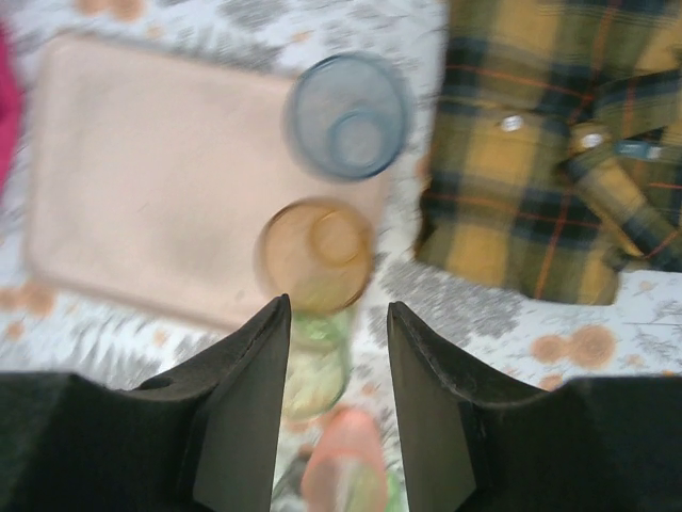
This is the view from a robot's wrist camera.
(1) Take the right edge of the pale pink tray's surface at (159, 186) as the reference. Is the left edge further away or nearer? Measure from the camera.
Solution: further away
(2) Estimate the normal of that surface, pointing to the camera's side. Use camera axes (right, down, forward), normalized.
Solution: [-0.11, 0.15, -0.98]
